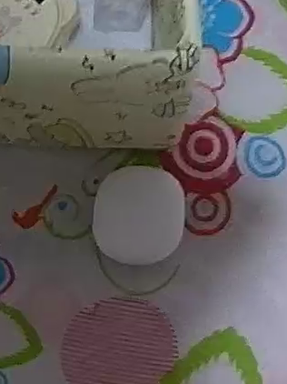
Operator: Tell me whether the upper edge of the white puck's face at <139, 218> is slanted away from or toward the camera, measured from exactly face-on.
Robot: Away.
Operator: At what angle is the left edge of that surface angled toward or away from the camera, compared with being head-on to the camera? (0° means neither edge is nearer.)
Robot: Toward by 1 degree.
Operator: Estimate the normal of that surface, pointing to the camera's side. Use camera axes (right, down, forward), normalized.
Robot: [0.02, -0.31, -0.95]
